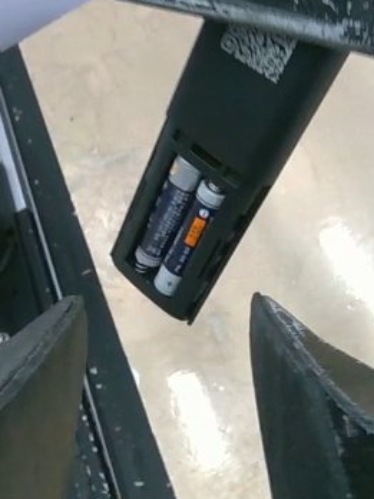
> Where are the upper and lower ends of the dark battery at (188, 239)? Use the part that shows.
(216, 185) and (160, 292)
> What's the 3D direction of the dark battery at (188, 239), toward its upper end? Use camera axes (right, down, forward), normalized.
x=0.39, y=-0.74, z=-0.56
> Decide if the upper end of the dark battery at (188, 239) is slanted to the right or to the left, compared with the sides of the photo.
right
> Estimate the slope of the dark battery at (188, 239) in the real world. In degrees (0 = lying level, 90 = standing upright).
42 degrees
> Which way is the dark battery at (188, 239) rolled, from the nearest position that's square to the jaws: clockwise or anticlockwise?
clockwise
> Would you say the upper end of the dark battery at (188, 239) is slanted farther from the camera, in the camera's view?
no
